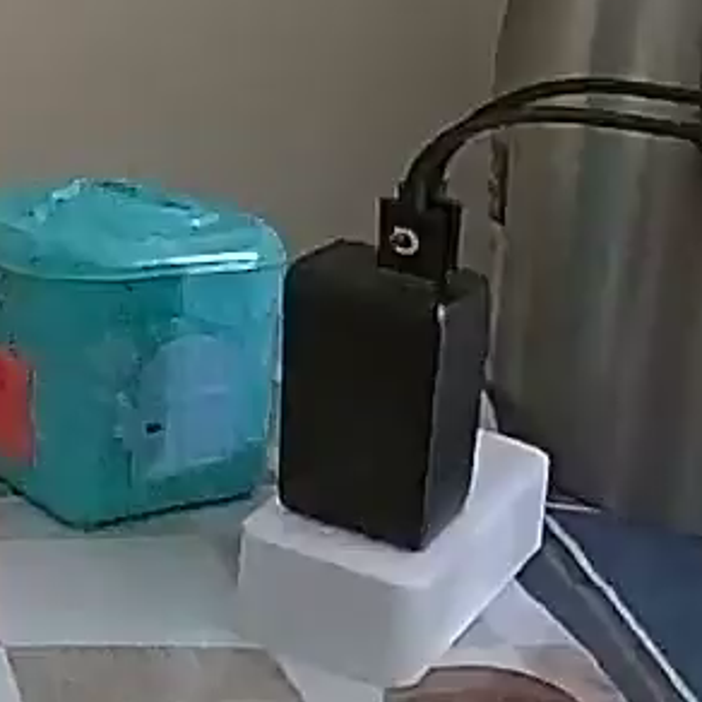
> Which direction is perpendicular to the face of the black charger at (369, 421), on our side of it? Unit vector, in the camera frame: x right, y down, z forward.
x=-0.33, y=0.28, z=-0.90
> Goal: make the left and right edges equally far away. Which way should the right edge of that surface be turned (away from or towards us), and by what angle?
Turn it away from us by 20°.
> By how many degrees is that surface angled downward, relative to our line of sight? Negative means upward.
20
